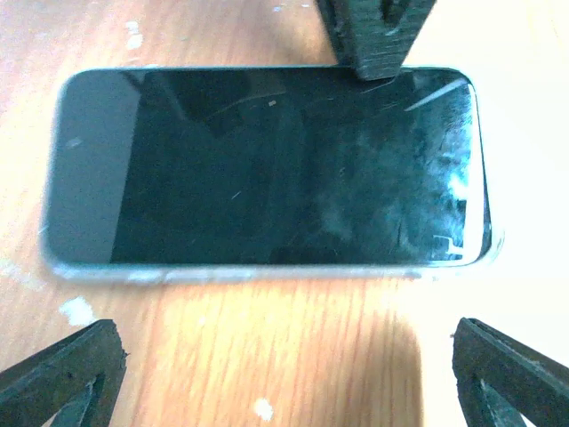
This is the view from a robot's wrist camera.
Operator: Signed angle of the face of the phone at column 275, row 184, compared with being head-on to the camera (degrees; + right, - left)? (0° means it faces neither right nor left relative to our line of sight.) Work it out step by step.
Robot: Normal (right, down, forward): [-0.02, -0.25, -0.97]
Result: -3
